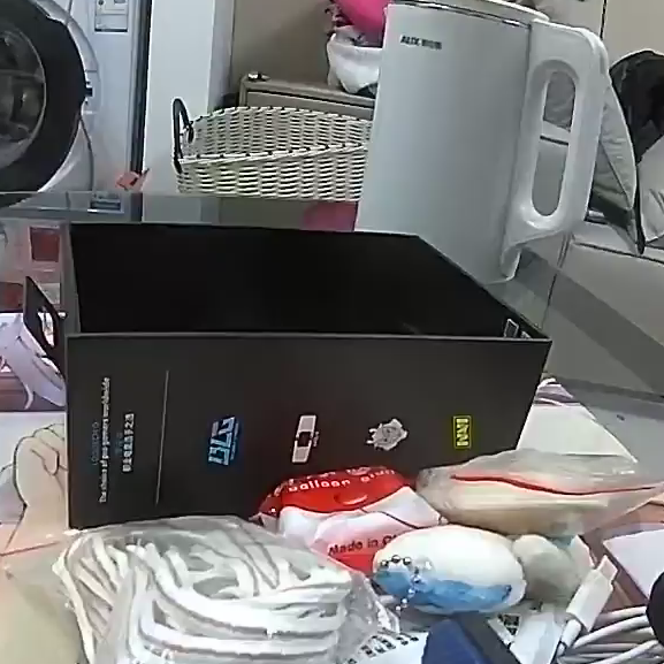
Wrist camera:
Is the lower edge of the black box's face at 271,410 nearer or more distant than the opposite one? more distant
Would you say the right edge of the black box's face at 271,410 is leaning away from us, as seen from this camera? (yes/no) yes
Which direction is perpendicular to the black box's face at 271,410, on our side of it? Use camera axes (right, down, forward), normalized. x=0.35, y=0.42, z=-0.84
